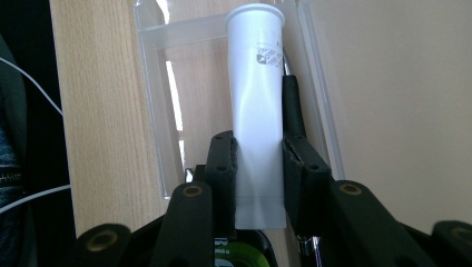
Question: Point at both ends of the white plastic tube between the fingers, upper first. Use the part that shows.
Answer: (253, 4) and (260, 228)

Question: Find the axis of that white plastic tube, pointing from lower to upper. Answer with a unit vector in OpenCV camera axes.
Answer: x=-0.03, y=-1.00, z=0.09

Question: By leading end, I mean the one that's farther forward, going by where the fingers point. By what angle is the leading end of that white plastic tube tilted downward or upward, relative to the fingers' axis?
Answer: Upward by 67°

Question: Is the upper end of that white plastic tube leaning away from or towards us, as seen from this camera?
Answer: Away from us

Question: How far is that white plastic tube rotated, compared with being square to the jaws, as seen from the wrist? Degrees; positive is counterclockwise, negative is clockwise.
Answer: 2

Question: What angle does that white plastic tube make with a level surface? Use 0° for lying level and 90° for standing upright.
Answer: 2°

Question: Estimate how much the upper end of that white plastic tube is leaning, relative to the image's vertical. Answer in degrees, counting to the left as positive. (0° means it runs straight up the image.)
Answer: 2

